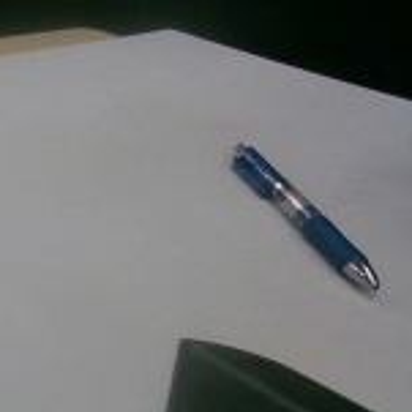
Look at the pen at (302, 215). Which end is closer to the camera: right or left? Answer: the right end
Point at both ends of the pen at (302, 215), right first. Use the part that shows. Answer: (379, 287) and (233, 149)
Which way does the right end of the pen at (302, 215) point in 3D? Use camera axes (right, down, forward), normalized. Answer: (0.37, 0.50, -0.78)
